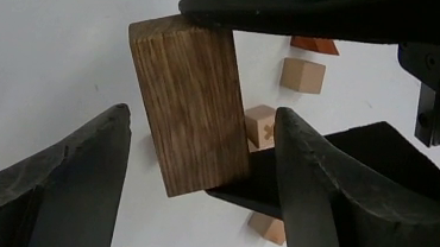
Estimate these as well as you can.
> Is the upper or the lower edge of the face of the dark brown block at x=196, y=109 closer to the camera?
Upper.
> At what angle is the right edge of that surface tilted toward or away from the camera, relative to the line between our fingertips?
Away by 9°.
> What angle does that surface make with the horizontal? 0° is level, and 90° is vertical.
25°.
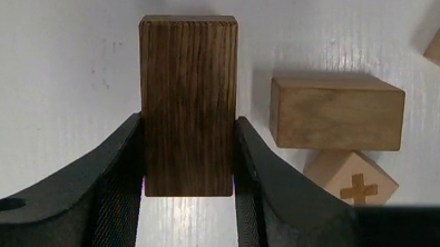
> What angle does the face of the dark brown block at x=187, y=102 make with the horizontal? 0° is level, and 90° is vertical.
4°.
